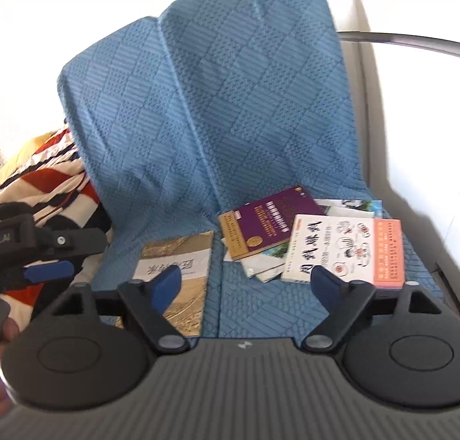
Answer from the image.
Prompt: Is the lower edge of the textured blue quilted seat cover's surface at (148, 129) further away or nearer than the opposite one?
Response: Further away

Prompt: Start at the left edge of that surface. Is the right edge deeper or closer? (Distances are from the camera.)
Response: Closer

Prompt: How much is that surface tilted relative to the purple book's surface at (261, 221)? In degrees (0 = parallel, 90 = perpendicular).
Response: 83°

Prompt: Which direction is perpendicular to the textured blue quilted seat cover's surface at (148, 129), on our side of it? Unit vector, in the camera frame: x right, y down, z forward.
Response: [-0.15, 0.58, -0.80]

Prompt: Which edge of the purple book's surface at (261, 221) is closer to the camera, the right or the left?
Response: The right edge

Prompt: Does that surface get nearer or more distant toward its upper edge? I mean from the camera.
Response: More distant

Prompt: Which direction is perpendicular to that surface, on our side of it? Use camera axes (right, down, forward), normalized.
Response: [-0.31, -0.73, -0.62]

